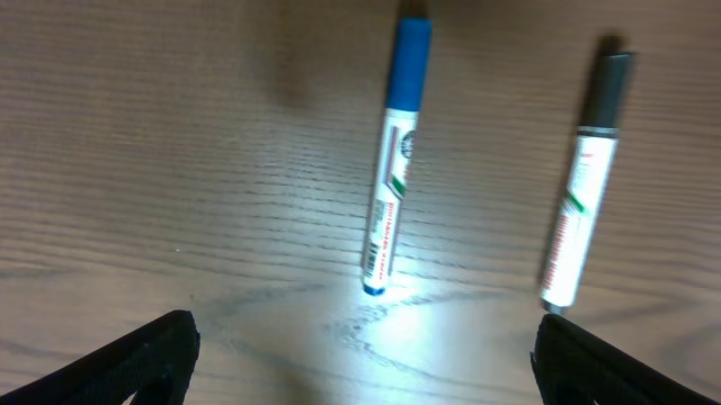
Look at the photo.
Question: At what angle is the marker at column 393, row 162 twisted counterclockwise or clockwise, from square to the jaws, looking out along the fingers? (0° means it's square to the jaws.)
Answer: Clockwise by 7°

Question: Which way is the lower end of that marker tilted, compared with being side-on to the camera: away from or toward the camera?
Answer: Away from the camera

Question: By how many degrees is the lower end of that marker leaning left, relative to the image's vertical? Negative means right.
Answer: 10

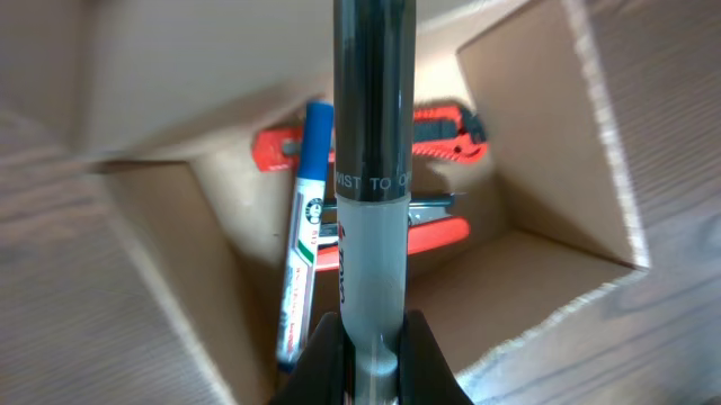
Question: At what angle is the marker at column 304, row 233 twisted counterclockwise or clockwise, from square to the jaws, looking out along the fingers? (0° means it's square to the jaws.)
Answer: Clockwise by 8°

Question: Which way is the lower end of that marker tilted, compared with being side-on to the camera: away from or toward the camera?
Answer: Away from the camera

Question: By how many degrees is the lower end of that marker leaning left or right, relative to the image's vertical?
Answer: Left by 7°

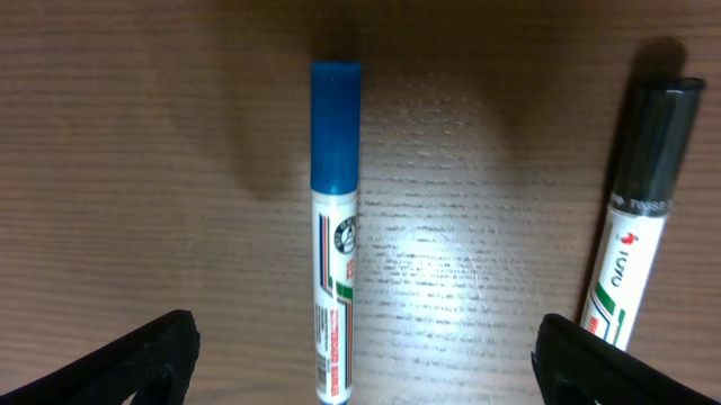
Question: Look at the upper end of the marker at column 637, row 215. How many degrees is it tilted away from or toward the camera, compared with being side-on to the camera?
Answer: Toward the camera by 21°

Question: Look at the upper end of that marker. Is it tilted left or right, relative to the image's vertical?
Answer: Right

